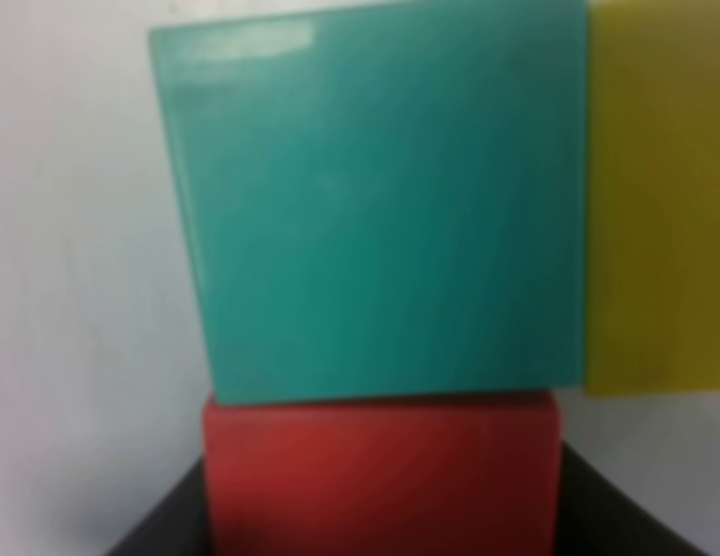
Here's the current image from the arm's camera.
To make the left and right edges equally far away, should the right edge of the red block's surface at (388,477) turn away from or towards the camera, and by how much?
turn it 3° towards the camera
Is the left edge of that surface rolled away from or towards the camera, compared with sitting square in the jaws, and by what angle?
2° away
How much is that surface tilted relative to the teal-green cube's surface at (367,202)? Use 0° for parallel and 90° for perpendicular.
1°
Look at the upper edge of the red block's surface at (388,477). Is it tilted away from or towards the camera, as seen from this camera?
towards
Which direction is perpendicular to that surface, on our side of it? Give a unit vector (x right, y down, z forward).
(0.01, 0.33, -0.94)
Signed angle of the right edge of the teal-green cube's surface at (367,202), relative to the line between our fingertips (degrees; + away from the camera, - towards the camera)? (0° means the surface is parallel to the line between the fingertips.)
-1
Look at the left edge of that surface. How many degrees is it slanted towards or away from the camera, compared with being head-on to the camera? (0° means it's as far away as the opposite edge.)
2° towards
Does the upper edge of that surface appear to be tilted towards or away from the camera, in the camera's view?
towards
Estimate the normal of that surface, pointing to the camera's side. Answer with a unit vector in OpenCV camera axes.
(0.03, 0.33, -0.94)
